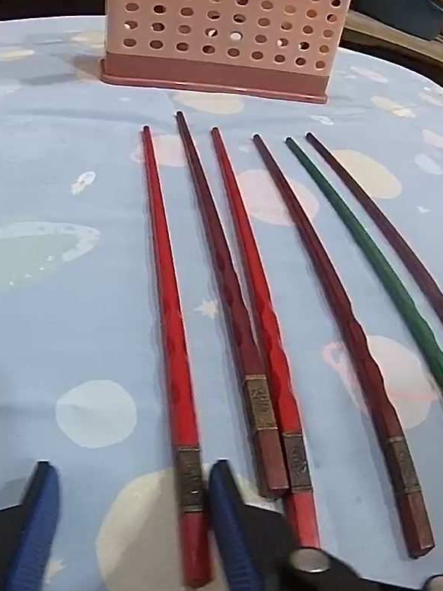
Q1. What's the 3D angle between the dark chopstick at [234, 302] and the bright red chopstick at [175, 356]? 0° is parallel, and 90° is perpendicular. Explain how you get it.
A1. Ends: lower [276, 497]; upper [177, 112]
Axis, upper to lower (right, down, forward): x=0.17, y=0.72, z=-0.67
Other ends: upper [144, 126]; lower [199, 587]
Other axis, lower to upper: x=-0.16, y=-0.73, z=0.66
Result: 1 deg

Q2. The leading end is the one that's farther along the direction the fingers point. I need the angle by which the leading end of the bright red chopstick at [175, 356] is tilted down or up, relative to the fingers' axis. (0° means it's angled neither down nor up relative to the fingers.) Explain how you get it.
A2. Ends: upper [144, 126]; lower [199, 587]
Axis, lower to upper (right, down, forward): x=-0.16, y=-0.73, z=0.66
Fingers: x=-0.20, y=-0.15, z=0.97
Result: Up by 38 deg

